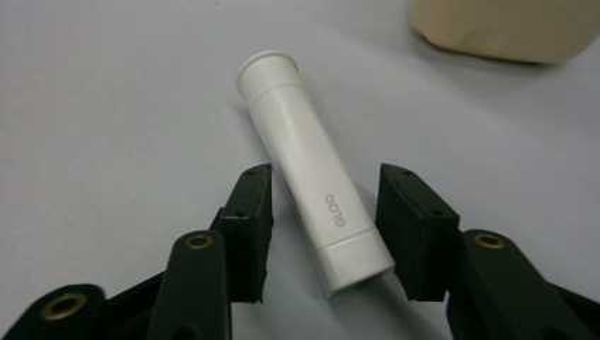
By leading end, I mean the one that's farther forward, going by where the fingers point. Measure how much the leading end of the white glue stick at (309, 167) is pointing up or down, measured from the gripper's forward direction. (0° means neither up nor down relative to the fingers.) Up by 43°
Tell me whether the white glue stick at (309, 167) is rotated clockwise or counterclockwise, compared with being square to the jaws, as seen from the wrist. Counterclockwise
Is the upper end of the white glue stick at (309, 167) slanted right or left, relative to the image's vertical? Left
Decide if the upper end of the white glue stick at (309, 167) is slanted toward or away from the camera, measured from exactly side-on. Away from the camera
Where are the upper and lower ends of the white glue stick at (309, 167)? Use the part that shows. (256, 55) and (363, 281)
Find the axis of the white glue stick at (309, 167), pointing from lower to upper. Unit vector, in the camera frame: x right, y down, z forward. (-0.37, -0.81, 0.45)
